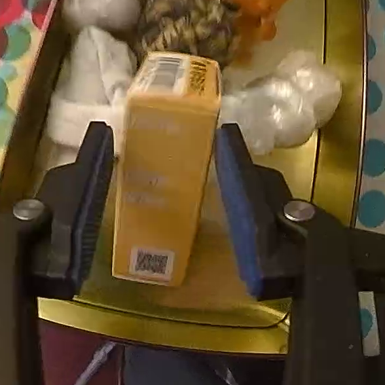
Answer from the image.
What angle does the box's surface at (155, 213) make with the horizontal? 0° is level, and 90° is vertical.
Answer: 31°.
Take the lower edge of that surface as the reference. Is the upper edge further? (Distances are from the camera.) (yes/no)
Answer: No.
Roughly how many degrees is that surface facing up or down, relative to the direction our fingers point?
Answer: 9° up.
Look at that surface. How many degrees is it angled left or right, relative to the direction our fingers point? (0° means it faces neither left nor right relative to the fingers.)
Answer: 1° left.
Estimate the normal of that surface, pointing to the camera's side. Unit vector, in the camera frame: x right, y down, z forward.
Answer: x=0.06, y=0.50, z=-0.86
